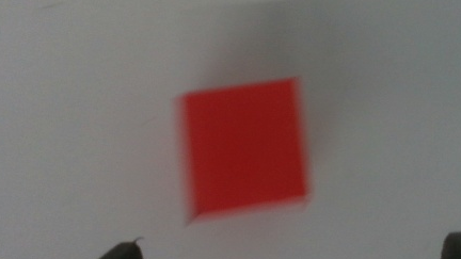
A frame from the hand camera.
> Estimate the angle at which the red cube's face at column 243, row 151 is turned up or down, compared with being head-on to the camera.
1° up
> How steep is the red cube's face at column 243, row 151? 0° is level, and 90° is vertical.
2°
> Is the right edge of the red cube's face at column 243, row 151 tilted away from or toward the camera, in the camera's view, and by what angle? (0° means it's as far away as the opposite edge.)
2° away from the camera
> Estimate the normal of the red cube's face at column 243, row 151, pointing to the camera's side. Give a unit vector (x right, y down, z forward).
[0.01, -0.06, -1.00]
